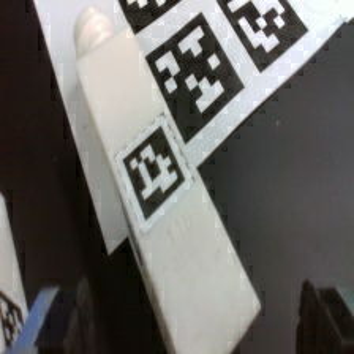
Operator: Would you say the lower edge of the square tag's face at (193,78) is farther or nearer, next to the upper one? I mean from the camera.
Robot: Nearer
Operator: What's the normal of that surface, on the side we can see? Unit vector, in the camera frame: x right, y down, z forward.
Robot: [0.01, -0.53, -0.85]
